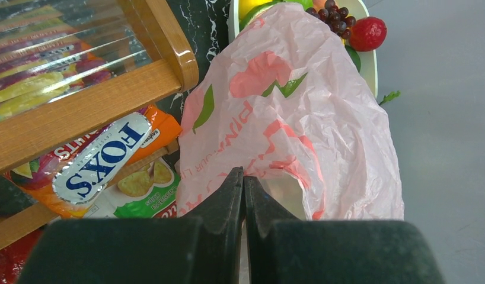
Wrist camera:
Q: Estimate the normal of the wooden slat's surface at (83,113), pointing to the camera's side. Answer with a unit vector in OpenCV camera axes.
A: x=0.42, y=-0.14, z=-0.90
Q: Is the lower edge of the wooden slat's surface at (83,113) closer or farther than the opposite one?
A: Closer.
